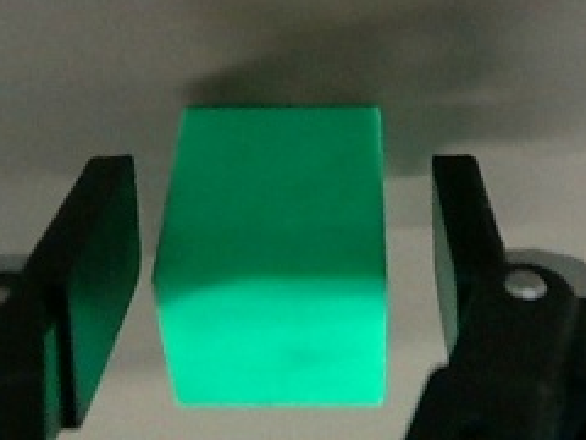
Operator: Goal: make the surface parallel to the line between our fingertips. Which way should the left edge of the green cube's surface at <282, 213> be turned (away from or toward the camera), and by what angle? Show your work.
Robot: Normal (right, down, forward): [-0.05, -0.61, -0.79]
Line between the fingertips: [1.00, -0.01, -0.05]
Result: turn it 1° toward the camera
